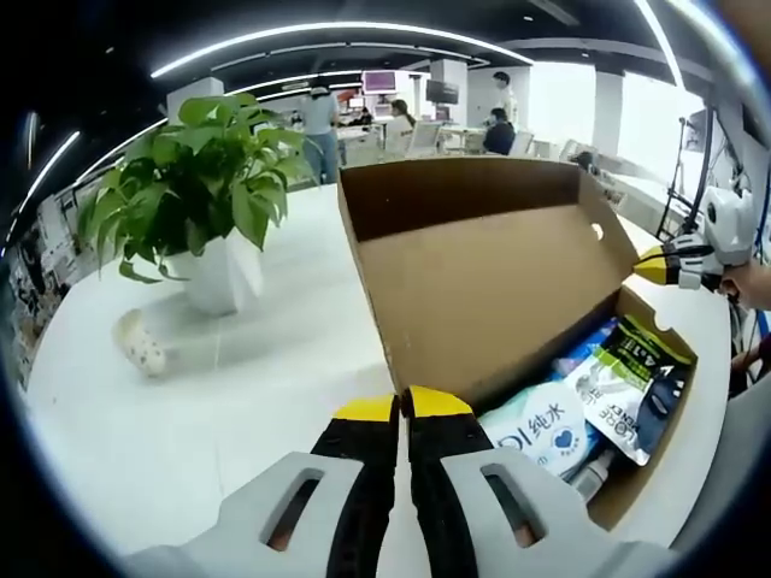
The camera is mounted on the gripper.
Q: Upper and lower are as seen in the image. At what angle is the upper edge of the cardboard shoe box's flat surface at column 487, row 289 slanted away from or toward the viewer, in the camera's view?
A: 29° away
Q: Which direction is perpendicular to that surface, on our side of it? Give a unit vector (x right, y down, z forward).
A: x=0.05, y=-0.45, z=-0.89
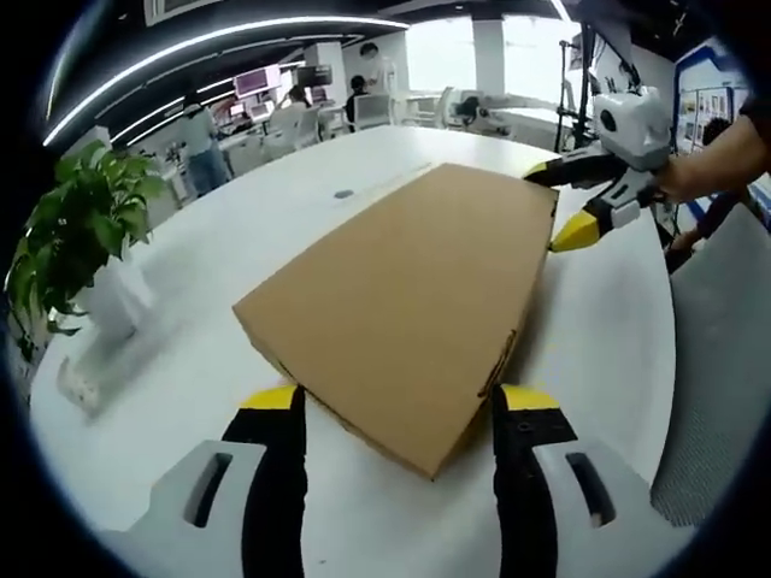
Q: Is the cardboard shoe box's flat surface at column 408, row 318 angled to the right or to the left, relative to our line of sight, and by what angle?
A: 1° left
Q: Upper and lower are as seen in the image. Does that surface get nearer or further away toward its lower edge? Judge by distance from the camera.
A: Nearer
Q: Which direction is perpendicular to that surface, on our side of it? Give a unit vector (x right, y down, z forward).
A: x=-0.08, y=-0.69, z=-0.72
